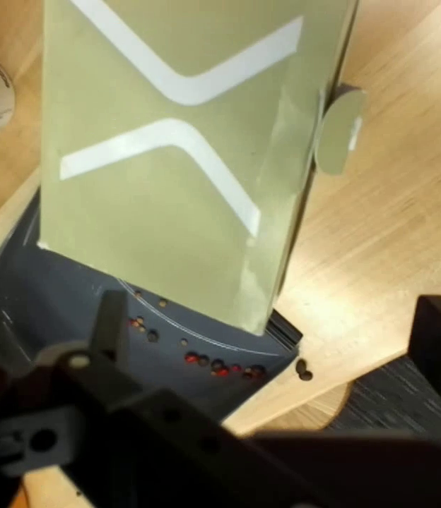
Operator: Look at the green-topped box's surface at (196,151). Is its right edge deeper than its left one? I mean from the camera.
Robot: no
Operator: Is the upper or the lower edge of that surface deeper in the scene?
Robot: the lower edge
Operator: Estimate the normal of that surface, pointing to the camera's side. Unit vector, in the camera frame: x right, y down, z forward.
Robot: x=-0.25, y=0.40, z=-0.88
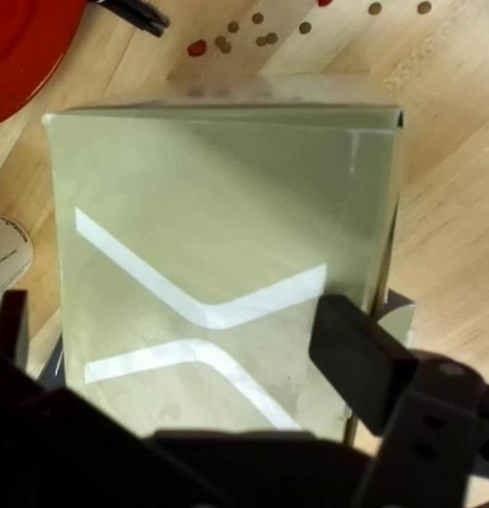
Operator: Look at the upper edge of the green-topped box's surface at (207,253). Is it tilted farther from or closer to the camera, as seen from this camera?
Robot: closer to the camera
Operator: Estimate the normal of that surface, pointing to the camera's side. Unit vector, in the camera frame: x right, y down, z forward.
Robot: x=-0.19, y=0.34, z=-0.92
